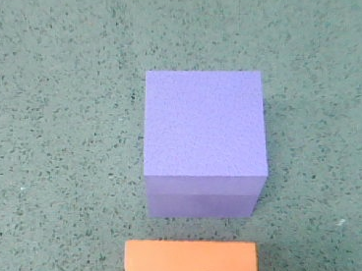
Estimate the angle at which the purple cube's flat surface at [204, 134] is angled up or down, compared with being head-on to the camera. up by 29 degrees
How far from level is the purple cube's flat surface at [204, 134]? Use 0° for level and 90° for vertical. 1 degree
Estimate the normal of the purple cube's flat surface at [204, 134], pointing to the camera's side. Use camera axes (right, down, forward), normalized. (-0.01, -0.48, -0.88)
